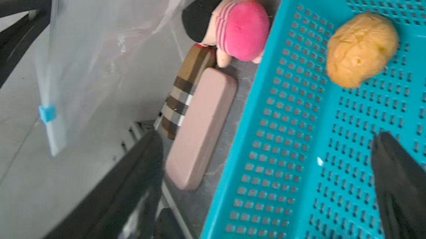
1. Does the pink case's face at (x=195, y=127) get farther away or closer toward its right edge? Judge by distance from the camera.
Closer
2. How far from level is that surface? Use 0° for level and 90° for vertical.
2°
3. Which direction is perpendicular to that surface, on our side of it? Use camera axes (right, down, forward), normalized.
x=-0.75, y=-0.17, z=-0.64
